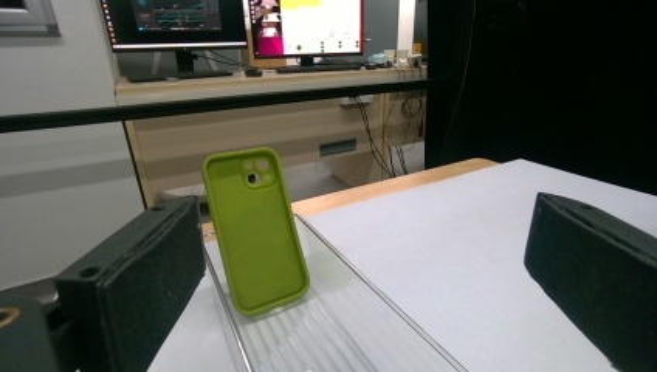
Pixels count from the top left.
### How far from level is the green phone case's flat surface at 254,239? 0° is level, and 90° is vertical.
60°.

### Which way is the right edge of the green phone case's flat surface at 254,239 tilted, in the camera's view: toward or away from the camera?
Away.

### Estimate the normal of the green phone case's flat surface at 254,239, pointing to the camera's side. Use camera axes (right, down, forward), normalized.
x=0.38, y=-0.19, z=-0.91

